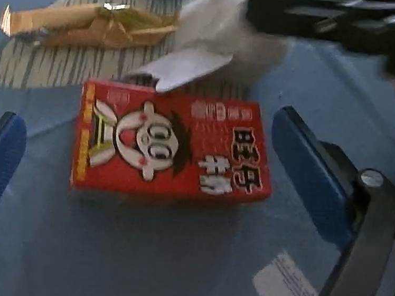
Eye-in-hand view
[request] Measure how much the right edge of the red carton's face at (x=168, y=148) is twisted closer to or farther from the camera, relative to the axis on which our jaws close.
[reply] farther by 12°
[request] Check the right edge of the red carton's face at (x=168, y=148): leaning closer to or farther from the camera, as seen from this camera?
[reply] farther
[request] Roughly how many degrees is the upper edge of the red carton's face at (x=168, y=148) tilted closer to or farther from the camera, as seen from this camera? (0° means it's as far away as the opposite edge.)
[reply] farther by 16°
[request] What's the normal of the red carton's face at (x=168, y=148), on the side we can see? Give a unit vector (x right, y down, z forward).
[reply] x=0.34, y=-0.27, z=-0.90
